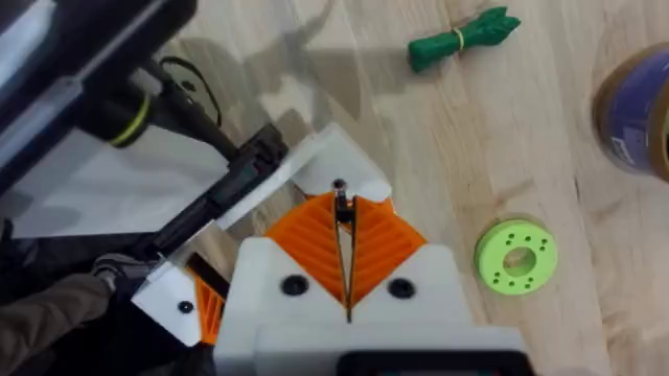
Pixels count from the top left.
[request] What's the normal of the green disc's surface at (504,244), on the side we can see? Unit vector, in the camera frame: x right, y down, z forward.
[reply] x=0.01, y=0.29, z=-0.96
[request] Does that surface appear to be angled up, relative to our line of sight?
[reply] no
